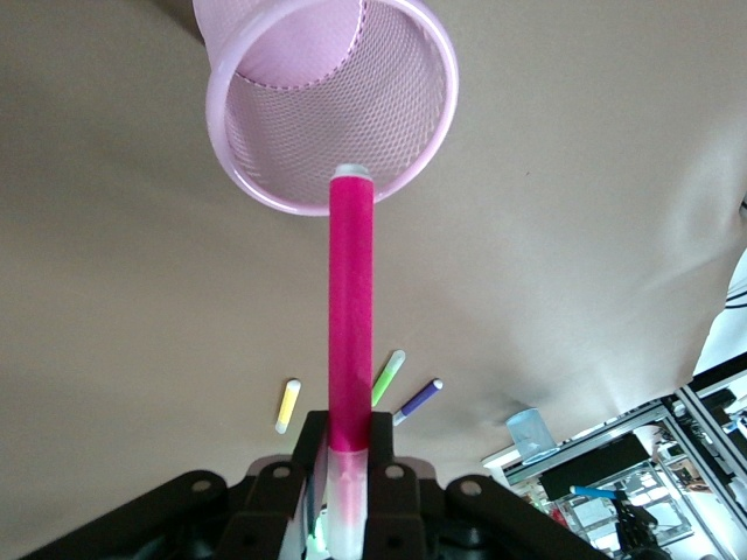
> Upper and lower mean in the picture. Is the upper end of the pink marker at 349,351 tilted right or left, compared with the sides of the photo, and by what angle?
1° right
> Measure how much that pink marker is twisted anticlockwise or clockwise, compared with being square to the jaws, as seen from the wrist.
2° clockwise
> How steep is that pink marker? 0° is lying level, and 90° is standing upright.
49°
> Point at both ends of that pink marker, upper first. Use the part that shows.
352,164 and 346,559
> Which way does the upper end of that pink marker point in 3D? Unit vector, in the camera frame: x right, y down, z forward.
(0.02, -1.00, -0.02)
